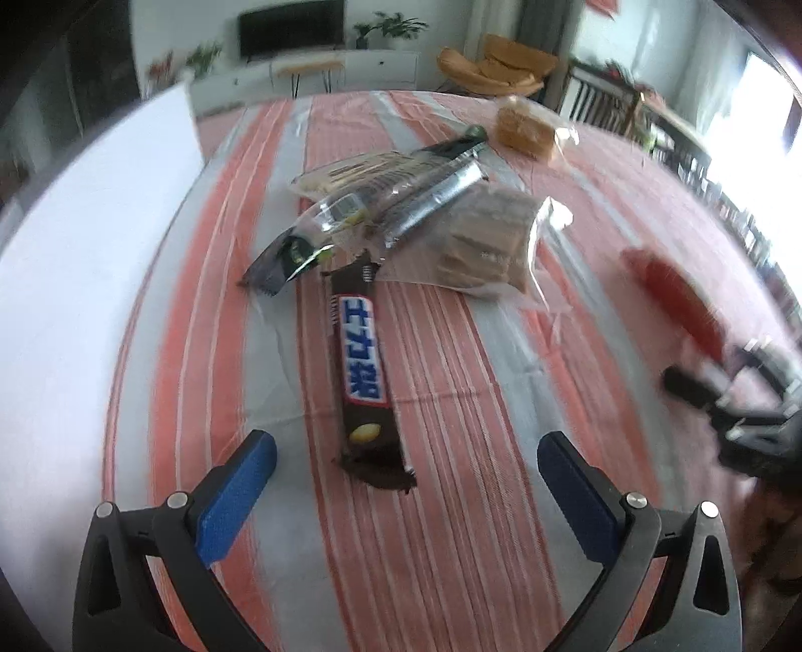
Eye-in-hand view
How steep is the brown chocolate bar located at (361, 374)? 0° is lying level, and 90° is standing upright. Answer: 2°
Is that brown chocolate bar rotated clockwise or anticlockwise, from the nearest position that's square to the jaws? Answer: anticlockwise
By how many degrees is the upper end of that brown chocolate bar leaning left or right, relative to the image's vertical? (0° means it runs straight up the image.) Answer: 6° left
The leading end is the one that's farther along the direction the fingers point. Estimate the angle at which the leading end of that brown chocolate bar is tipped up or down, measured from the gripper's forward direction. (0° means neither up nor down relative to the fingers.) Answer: 47° up
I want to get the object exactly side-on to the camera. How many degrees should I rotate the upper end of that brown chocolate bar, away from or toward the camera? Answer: turn it 27° toward the camera
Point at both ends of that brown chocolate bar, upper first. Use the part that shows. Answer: (350, 252) and (376, 496)
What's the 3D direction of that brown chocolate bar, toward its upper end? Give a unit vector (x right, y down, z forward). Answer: x=-0.15, y=-0.85, z=0.51
